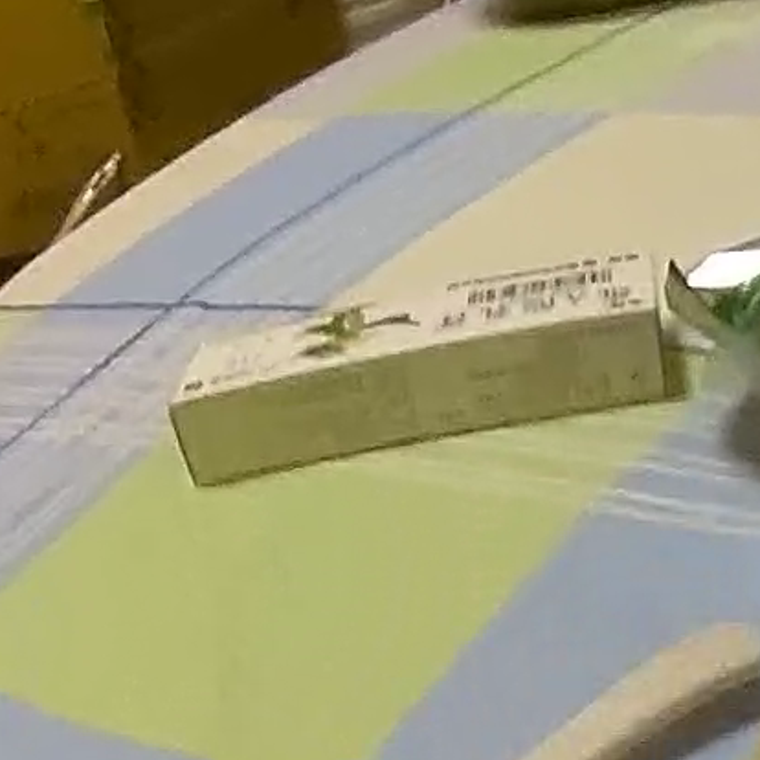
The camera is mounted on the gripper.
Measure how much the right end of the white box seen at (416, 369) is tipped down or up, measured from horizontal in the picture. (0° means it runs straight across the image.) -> 14° up.
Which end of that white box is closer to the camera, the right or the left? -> The right end.
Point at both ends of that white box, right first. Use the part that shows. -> (662, 316) and (174, 437)
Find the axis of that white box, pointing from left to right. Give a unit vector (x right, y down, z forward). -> [0.96, -0.22, -0.17]
